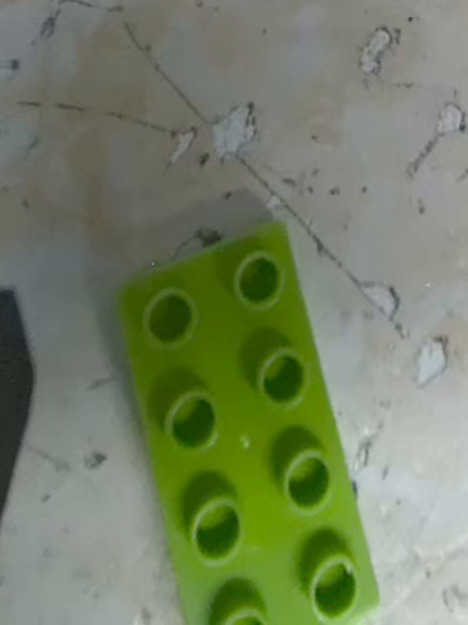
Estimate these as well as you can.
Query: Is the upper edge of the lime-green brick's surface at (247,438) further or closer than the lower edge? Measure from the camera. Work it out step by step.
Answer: Normal (right, down, forward): (0.11, 0.13, -0.99)
Result: closer
